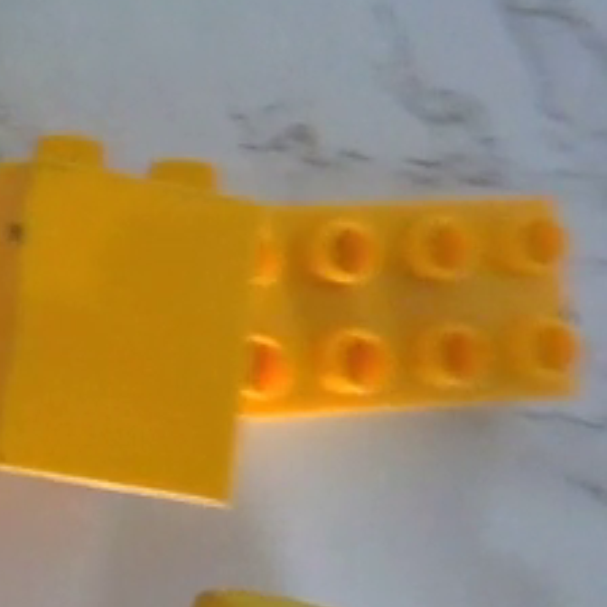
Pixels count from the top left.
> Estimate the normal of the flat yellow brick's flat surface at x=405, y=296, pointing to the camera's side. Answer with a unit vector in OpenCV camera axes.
x=0.58, y=-0.09, z=-0.81
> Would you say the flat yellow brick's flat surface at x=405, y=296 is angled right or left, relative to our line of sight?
Right.
